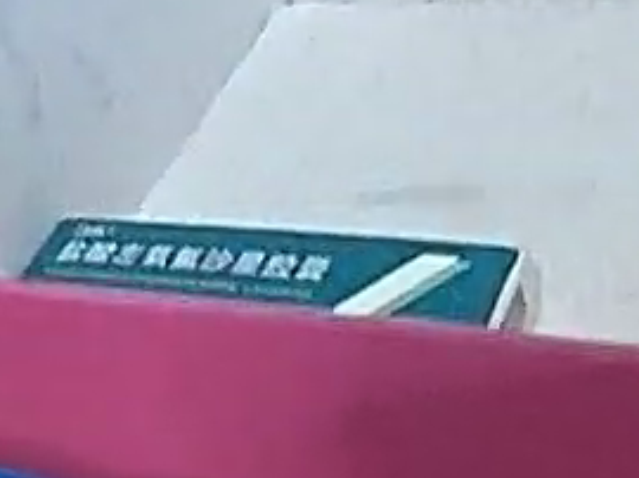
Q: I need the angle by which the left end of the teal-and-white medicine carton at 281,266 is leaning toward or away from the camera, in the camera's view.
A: Away by 31°.
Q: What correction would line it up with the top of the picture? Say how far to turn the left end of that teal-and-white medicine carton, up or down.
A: Turn it down by 6°.
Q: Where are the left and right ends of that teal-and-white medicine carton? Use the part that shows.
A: 26,244 and 534,293
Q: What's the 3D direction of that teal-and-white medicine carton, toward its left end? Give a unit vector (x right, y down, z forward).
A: (-0.88, -0.07, 0.48)
